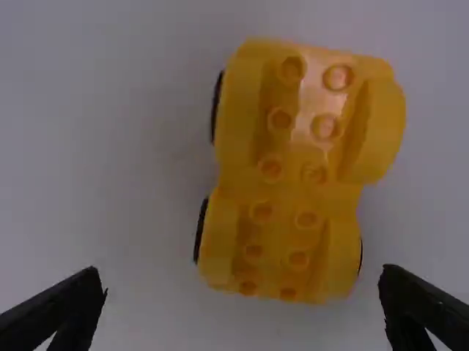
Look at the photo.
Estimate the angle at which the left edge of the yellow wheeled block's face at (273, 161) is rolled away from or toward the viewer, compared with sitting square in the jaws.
Toward by 1°.
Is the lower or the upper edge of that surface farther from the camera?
Lower.
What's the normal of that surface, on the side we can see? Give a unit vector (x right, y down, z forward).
x=-0.01, y=0.23, z=-0.97
